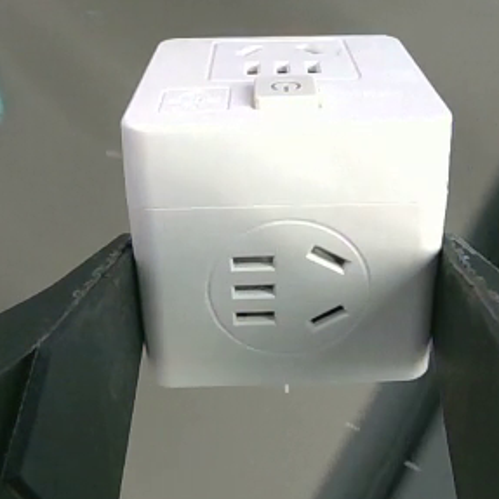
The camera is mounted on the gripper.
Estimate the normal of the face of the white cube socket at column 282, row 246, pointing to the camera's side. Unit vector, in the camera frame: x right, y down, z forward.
[0.00, 0.50, -0.87]

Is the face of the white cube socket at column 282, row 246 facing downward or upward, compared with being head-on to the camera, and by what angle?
downward by 30 degrees

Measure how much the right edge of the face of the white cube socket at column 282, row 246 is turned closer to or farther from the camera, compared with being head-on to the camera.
farther from the camera by 3 degrees

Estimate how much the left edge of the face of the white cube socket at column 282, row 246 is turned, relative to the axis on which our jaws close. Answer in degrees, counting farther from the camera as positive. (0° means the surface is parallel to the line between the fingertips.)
-3

